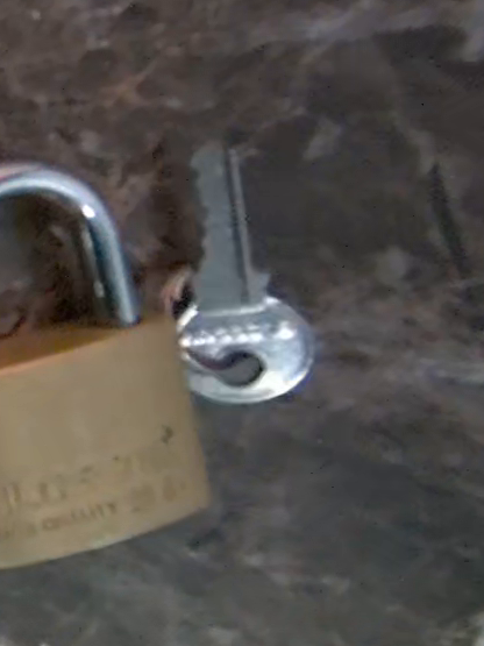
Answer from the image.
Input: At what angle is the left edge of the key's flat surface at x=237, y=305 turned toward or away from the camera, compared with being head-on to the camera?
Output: Toward the camera by 41°
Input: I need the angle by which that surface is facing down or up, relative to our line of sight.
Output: Down by 5°
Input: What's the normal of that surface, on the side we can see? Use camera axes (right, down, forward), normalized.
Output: (0.66, 0.07, -0.75)
